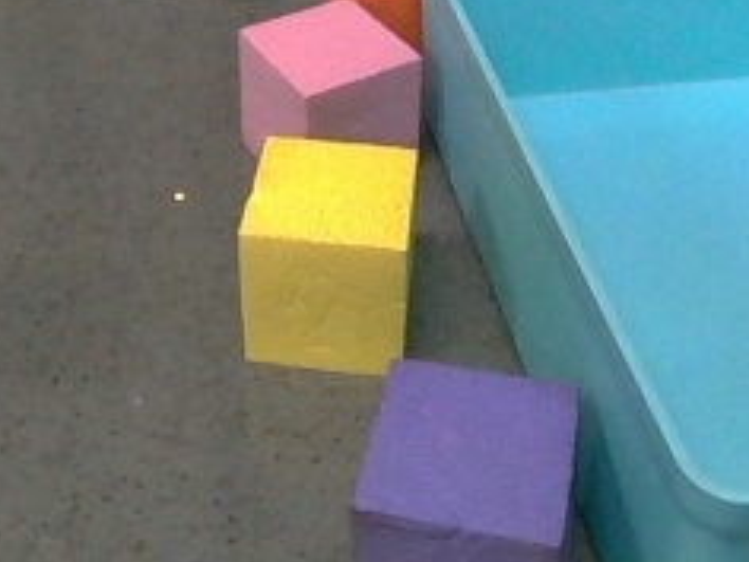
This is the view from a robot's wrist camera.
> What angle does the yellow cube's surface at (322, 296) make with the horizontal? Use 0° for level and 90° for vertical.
90°.
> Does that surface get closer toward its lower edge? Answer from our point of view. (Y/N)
N
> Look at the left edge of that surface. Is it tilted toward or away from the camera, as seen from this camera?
Away.
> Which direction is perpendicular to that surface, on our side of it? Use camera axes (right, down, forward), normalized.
(-0.13, 0.67, -0.73)
